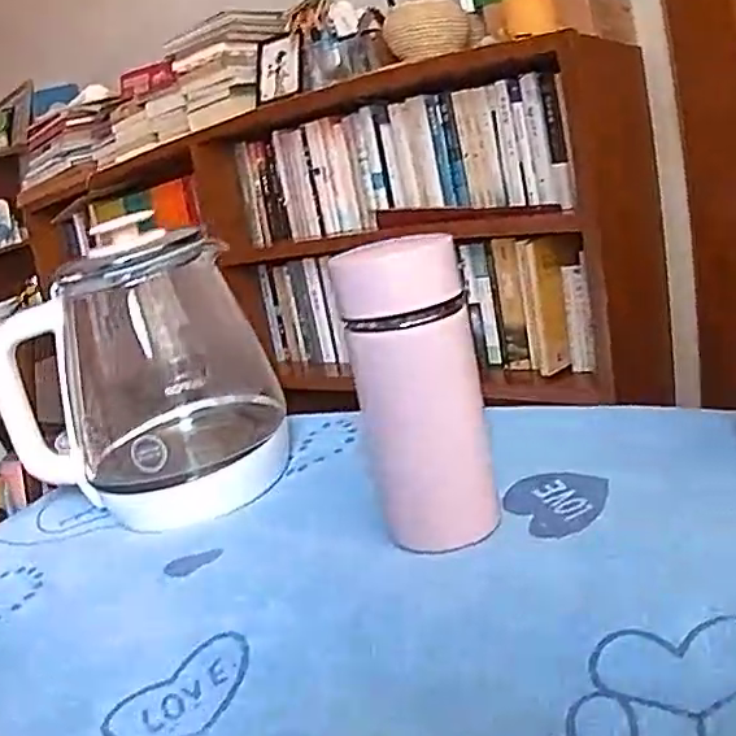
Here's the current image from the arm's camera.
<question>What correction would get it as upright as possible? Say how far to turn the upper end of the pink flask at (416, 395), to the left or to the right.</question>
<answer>turn it 2 degrees left</answer>
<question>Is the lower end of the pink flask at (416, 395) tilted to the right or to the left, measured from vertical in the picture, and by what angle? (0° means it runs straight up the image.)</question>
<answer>9 degrees right</answer>
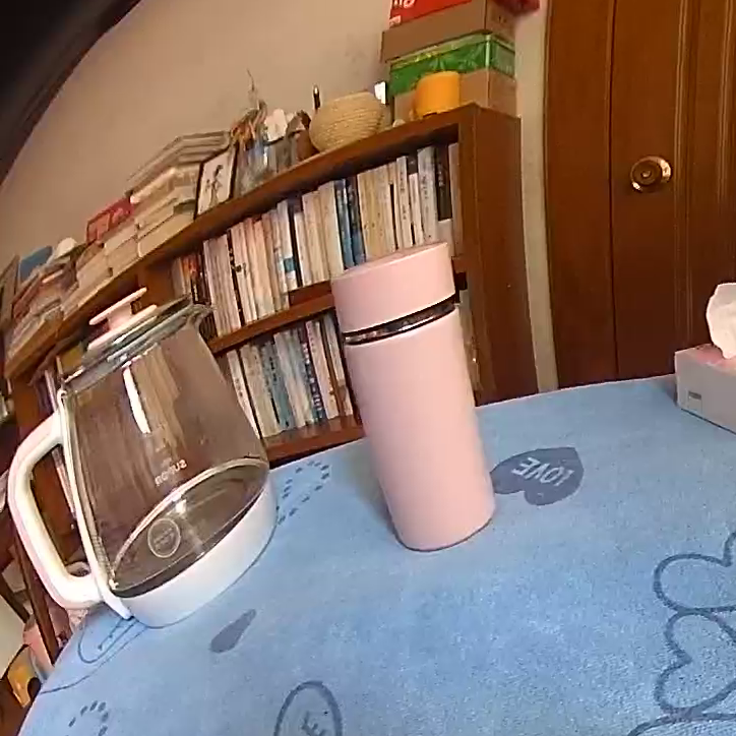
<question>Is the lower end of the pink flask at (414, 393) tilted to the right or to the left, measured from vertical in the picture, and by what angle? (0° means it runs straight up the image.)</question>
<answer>10 degrees right</answer>
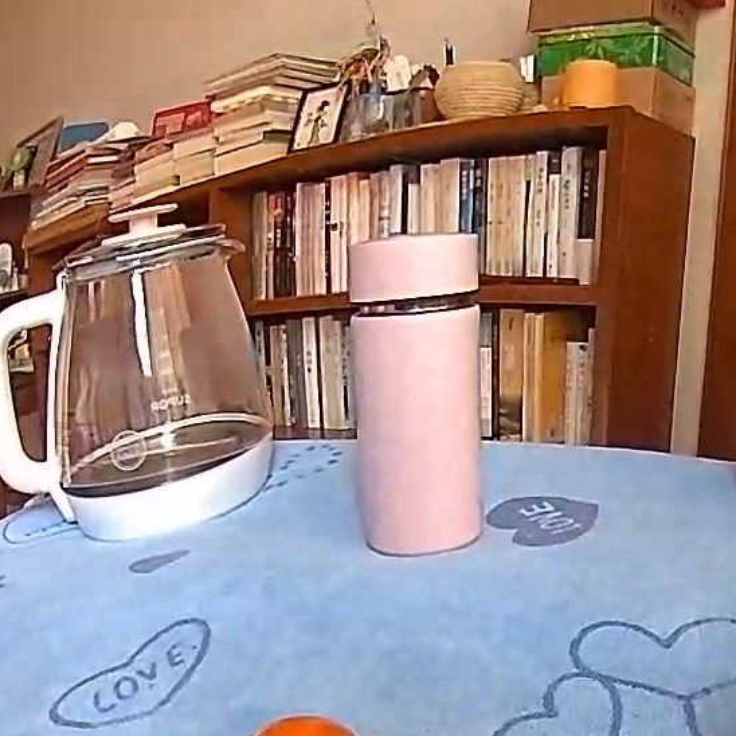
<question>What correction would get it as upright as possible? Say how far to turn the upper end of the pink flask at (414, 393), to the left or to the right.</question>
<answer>turn it 1 degree left</answer>
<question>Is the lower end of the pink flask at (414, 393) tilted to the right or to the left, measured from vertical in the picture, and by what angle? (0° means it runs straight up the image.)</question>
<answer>1 degree right</answer>
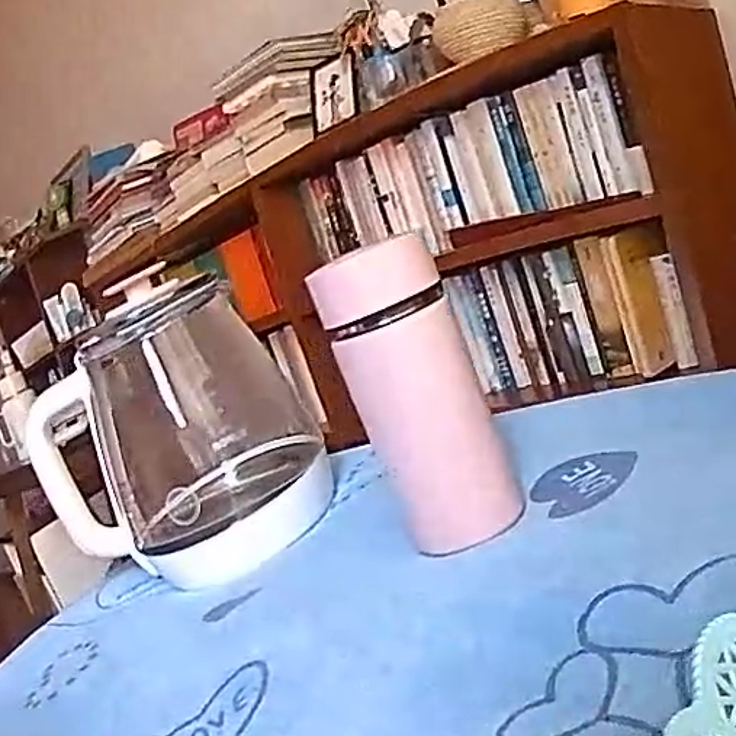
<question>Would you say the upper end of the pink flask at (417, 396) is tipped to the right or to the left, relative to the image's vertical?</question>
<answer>left</answer>
